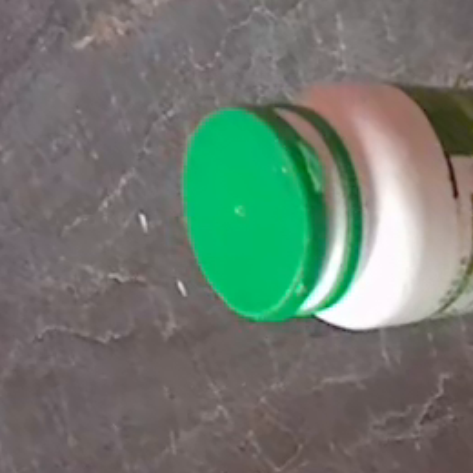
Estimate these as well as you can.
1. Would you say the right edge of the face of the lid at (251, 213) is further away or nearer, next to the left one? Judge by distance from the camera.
nearer
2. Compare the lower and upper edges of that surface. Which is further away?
lower
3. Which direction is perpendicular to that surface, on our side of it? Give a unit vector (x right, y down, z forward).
(-0.78, 0.13, -0.61)
